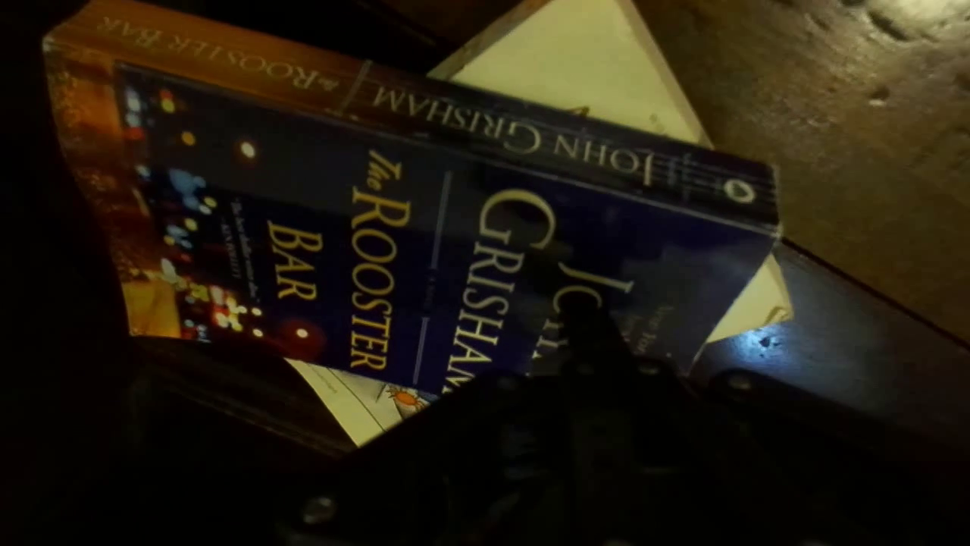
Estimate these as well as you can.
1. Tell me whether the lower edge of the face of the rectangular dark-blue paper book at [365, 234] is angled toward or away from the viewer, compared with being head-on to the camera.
Away
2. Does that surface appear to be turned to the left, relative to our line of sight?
Yes
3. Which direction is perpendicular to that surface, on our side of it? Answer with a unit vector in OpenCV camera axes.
(-0.14, 0.65, -0.75)
